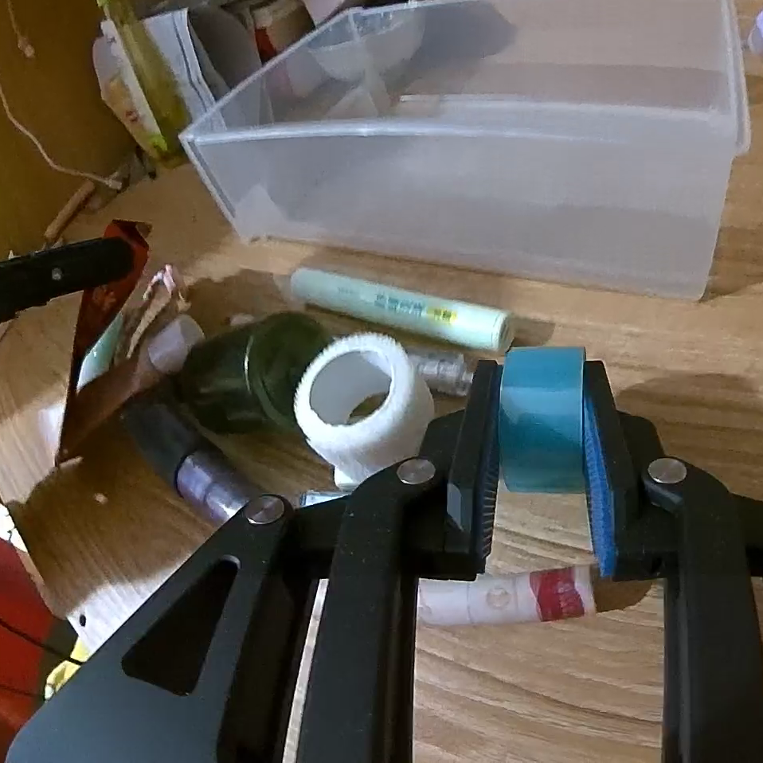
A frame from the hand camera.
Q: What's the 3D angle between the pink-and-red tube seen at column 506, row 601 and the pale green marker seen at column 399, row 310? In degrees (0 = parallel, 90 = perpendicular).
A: 28°
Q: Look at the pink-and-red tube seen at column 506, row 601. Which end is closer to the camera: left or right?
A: right
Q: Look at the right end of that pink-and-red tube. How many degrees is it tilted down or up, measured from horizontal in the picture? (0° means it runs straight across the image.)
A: 5° up
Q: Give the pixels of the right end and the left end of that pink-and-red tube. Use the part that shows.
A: column 594, row 590 and column 417, row 604
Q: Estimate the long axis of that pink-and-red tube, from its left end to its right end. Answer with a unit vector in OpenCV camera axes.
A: (0.92, -0.13, -0.37)
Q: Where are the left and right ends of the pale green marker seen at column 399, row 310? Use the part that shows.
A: column 287, row 276 and column 512, row 341
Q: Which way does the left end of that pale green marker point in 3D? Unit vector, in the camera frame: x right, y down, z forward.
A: (-0.77, -0.29, 0.57)
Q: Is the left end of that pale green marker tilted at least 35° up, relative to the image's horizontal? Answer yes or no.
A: no
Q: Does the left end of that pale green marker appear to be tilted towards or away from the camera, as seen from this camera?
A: away
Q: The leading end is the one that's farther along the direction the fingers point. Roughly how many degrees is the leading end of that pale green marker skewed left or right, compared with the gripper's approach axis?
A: 67° left
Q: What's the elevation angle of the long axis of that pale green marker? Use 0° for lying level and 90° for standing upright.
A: 0°
